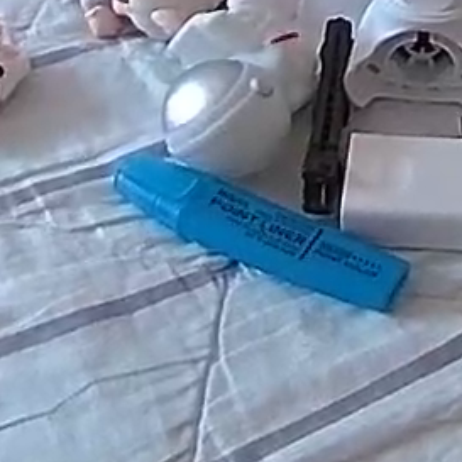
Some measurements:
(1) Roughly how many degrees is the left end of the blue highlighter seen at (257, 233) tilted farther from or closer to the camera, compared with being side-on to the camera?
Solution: 19° farther
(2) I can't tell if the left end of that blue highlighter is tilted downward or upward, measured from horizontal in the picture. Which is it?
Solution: up
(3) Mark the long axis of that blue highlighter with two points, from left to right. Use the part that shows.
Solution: (115, 163) and (403, 293)
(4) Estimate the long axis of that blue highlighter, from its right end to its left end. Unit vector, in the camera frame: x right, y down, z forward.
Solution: (-0.84, -0.42, 0.34)
